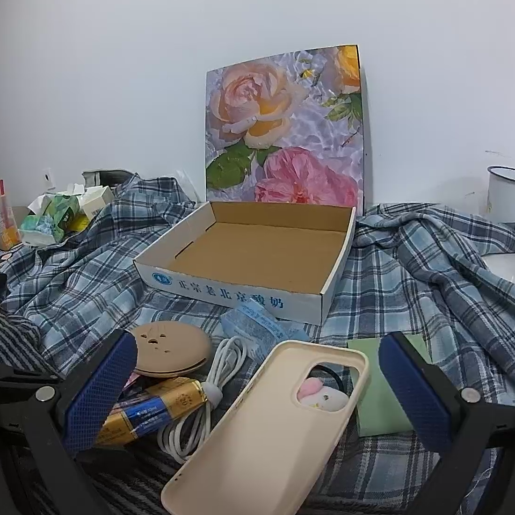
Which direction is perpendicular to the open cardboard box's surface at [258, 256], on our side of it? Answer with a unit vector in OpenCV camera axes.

x=-0.16, y=-0.82, z=-0.54

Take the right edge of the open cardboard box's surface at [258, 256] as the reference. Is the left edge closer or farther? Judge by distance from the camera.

farther

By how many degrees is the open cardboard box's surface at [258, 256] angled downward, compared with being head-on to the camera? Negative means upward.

-57

